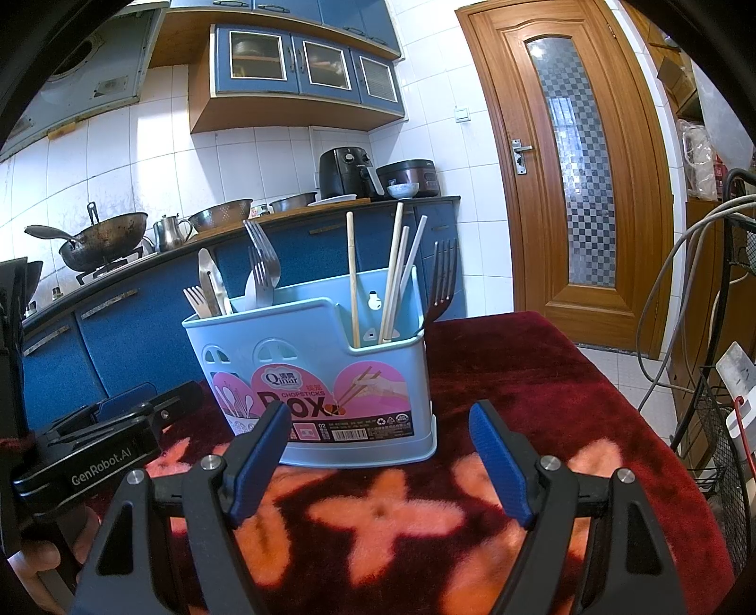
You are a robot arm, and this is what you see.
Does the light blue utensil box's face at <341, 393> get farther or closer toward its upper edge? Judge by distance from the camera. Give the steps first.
Normal (right, down, forward): x=-0.05, y=0.32, z=-0.95
Result: Closer

